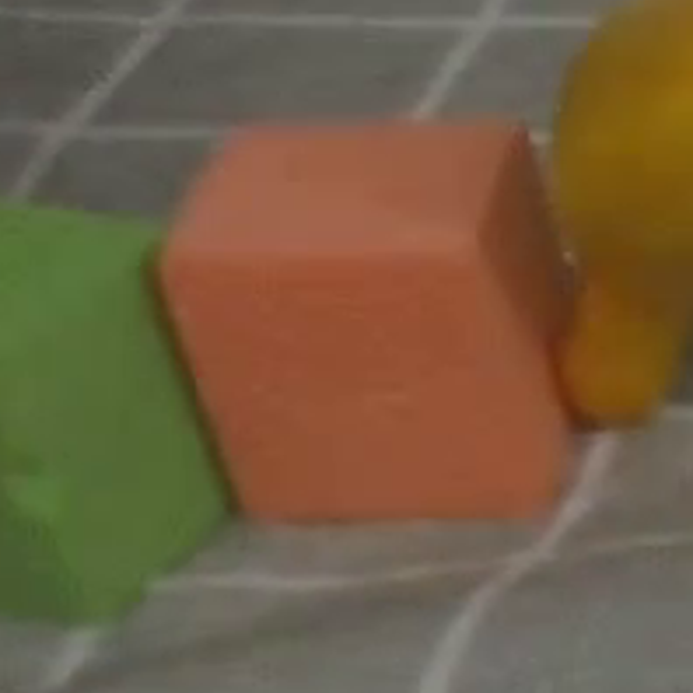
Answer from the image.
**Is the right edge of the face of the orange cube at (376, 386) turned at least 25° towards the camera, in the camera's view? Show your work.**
Normal (right, down, forward): x=-0.21, y=0.47, z=-0.85
Result: no

